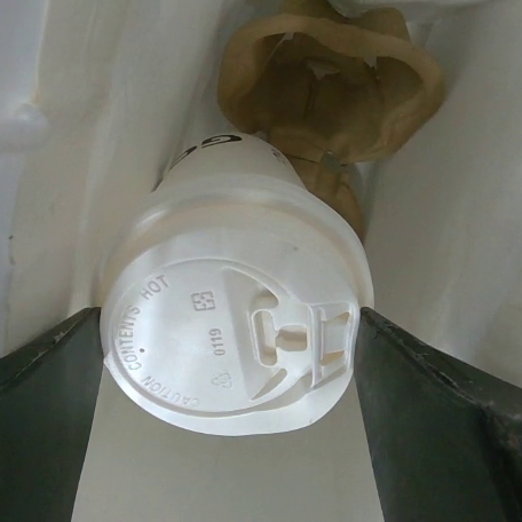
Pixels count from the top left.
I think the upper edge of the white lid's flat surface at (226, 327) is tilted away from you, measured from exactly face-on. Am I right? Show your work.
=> Normal (right, down, forward): (0.05, 0.37, -0.93)
Result: No
